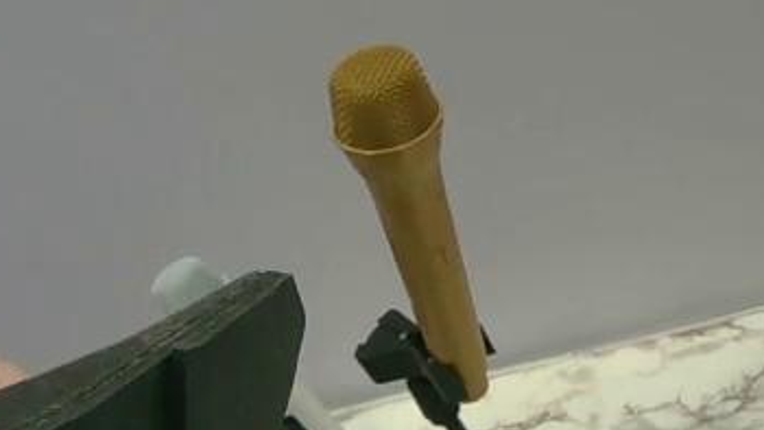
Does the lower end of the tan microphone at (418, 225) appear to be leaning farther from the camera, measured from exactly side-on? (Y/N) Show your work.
Ends: lower (473, 400); upper (362, 49)
Axis, upper to lower (right, down, forward): [0.24, 0.69, 0.68]
Result: Y

